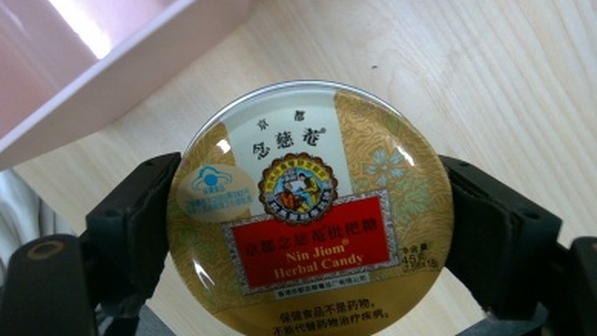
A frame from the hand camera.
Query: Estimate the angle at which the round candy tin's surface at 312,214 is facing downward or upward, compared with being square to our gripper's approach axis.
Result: 4 deg upward.
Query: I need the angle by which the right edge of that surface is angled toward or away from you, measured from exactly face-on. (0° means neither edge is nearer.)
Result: 6 deg away from me.
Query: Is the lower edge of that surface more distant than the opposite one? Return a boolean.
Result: True
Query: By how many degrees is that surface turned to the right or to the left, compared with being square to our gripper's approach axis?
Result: 1 deg to the left.
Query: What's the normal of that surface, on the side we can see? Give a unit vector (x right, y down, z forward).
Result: [0.06, 0.28, -0.96]
